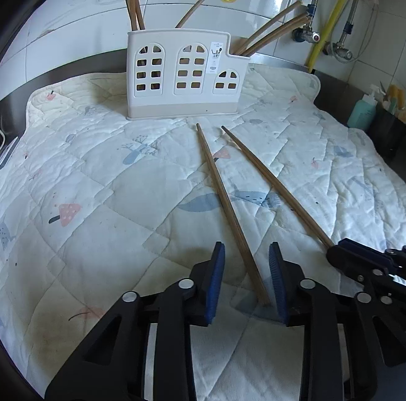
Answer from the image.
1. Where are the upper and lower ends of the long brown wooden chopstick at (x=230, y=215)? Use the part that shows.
(x=197, y=124) and (x=267, y=304)
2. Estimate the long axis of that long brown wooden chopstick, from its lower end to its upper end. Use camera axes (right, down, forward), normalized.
[-0.21, -0.73, 0.65]
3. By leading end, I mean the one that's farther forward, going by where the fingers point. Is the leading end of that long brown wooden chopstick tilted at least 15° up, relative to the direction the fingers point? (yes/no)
yes
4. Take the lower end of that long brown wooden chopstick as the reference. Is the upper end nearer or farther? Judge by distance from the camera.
farther
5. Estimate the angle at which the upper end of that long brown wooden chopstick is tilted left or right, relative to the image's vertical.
21° left
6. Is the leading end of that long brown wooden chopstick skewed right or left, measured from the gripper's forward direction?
left
